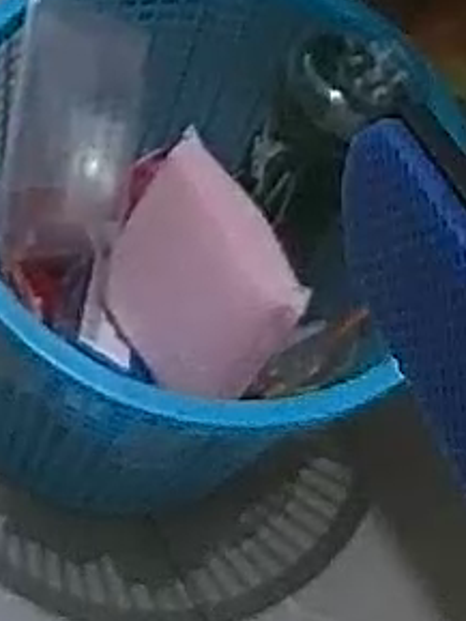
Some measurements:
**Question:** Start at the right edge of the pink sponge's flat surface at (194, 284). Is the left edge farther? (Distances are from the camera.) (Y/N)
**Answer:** Y

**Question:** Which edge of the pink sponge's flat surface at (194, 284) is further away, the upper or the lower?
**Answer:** the lower edge

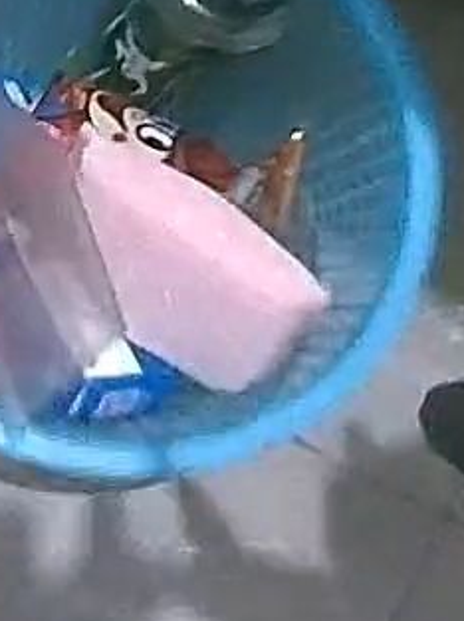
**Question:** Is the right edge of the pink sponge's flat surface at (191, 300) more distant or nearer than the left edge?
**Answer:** nearer

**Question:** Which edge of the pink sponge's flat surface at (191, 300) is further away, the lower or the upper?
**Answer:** the lower edge

